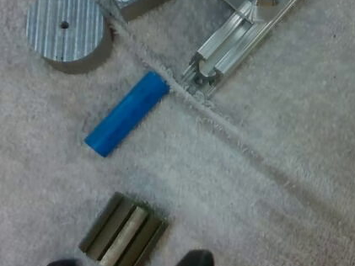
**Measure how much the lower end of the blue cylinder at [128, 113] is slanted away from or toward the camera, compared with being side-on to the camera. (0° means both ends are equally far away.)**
4 degrees toward the camera

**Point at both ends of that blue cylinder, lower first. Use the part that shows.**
[94, 149] and [161, 77]

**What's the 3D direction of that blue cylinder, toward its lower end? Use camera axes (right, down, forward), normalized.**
[-0.66, 0.75, -0.10]

